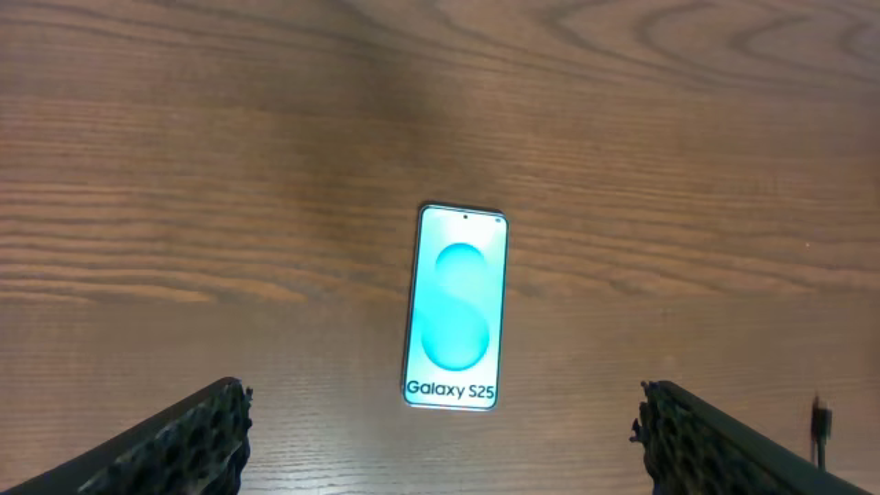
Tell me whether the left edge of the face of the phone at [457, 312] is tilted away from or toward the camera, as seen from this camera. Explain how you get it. Normal (right, down, forward): [0.16, -0.16, -0.97]
Result: Toward.
